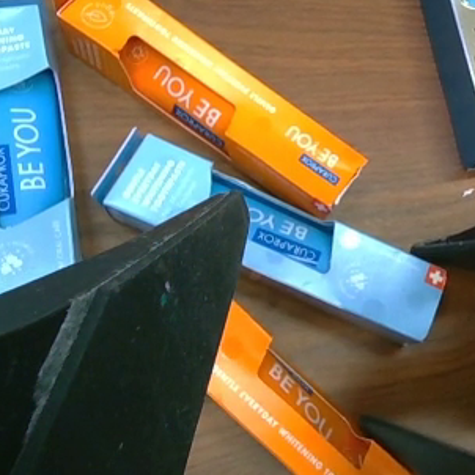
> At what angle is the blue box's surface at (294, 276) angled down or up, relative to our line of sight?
7 degrees up.
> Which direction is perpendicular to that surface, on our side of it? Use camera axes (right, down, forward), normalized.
[0.06, -0.18, -0.98]
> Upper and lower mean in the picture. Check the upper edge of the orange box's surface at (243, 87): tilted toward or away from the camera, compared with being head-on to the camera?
Away.
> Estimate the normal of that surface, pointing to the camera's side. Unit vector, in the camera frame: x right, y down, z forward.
[0.04, -0.17, -0.98]
